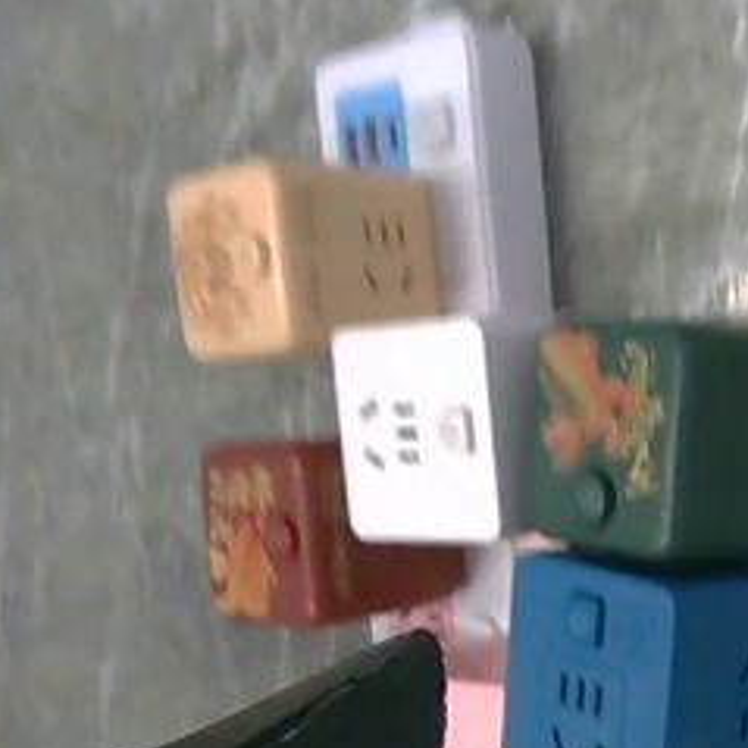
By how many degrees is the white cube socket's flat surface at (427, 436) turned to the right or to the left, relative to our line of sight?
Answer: left by 49 degrees
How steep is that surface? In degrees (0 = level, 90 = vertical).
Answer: 1 degree
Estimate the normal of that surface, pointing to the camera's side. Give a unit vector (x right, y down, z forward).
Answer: (-0.77, 0.04, -0.63)
